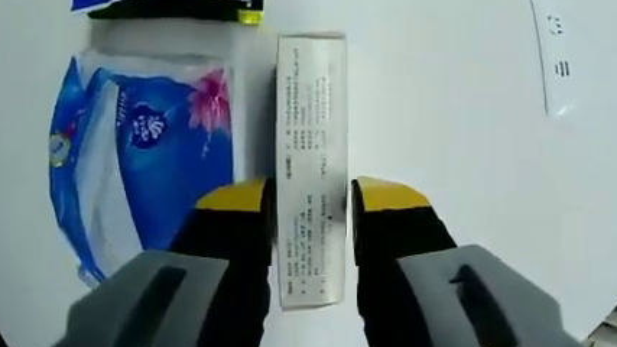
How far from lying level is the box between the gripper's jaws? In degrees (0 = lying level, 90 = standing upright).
6°
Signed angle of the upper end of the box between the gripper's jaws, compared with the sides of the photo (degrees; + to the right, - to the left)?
0
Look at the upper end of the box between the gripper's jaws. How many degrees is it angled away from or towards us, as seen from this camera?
7° towards us
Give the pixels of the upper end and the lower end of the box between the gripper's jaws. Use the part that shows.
(310, 35) and (312, 309)
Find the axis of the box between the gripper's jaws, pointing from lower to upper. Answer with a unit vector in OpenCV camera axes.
[-0.01, -1.00, -0.10]
